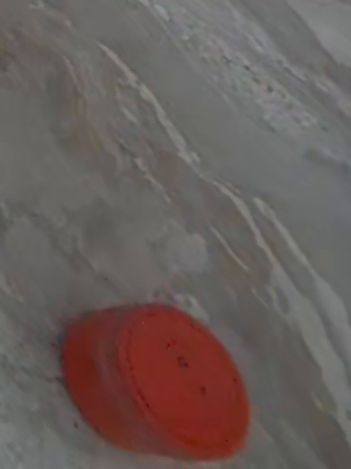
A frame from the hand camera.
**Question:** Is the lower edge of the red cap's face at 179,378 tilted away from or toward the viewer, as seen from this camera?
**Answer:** toward

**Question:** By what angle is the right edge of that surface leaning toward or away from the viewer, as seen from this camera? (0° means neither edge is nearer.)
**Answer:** away by 29°

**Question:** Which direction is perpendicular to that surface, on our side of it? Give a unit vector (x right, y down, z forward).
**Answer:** [0.48, -0.23, -0.85]

